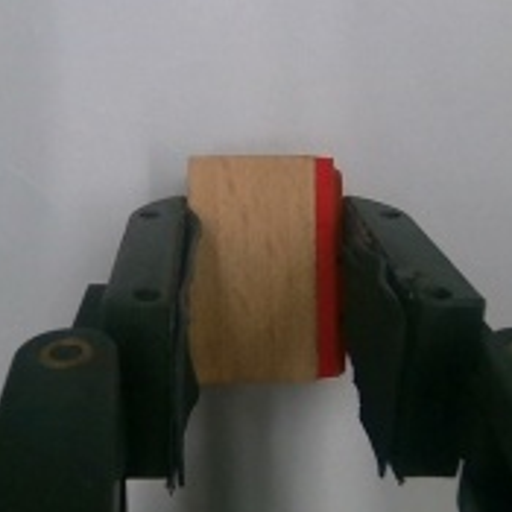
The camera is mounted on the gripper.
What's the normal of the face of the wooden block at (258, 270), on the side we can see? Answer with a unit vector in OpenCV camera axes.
x=0.01, y=0.09, z=-1.00
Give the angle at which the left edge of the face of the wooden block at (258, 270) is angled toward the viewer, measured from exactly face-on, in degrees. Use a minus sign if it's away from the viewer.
1
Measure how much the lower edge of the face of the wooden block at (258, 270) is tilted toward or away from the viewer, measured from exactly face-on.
7 deg away
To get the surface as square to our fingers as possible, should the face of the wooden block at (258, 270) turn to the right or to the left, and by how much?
turn it 4 deg right
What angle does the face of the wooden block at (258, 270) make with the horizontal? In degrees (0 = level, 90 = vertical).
7 deg
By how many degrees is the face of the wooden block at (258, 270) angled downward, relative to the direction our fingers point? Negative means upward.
-17
